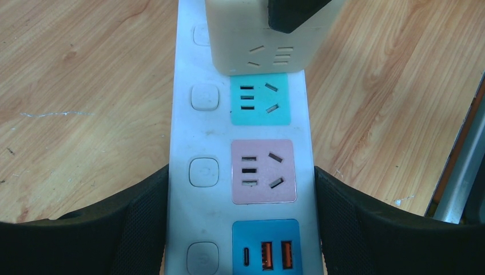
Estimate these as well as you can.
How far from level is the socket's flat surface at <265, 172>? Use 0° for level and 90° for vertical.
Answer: 1 deg
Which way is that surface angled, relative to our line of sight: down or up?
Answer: up
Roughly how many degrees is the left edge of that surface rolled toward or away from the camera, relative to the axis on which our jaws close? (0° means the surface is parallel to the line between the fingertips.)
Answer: toward the camera by 5 deg
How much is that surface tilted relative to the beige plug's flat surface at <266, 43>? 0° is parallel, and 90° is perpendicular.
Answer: 89 deg
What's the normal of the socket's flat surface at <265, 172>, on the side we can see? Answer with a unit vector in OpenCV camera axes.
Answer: (0.06, -0.28, -0.96)
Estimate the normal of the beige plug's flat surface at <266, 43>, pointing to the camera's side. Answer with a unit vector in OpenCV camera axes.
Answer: (0.04, 0.96, -0.27)
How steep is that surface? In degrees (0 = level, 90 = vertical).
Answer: 90 deg
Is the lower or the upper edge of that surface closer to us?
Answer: the upper edge
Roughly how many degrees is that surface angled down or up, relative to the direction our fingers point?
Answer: down by 25 deg
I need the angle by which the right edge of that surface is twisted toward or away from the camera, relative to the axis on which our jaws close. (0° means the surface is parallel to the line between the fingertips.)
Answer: away from the camera by 4 deg
